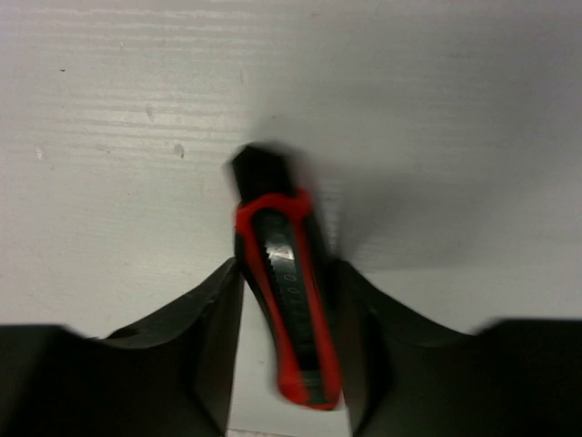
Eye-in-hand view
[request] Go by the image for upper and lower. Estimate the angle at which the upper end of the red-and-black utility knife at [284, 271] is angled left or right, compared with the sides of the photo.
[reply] left by 13 degrees
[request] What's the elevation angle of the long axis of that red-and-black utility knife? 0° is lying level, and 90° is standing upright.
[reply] 16 degrees
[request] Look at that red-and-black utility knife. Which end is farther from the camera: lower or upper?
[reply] the lower end
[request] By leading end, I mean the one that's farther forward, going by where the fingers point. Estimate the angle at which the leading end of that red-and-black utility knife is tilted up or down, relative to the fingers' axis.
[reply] up by 61 degrees
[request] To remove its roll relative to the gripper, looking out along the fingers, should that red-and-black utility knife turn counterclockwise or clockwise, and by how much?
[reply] turn it clockwise by 12 degrees
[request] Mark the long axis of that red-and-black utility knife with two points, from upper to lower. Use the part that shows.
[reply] [254, 142] and [318, 412]
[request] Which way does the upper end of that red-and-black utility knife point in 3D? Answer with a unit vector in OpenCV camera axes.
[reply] x=-0.20, y=-0.92, z=-0.34
